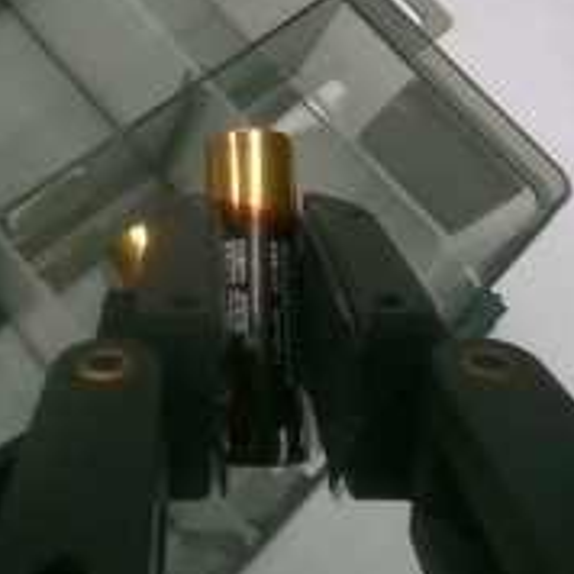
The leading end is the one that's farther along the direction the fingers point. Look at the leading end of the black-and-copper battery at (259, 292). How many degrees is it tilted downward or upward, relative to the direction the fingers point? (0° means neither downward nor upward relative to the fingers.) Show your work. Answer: Ends: upper (250, 129); lower (268, 463)
Axis, lower to upper (right, down, forward): x=-0.05, y=-1.00, z=0.01
Fingers: x=-0.13, y=-0.40, z=0.91
Result: up by 66 degrees
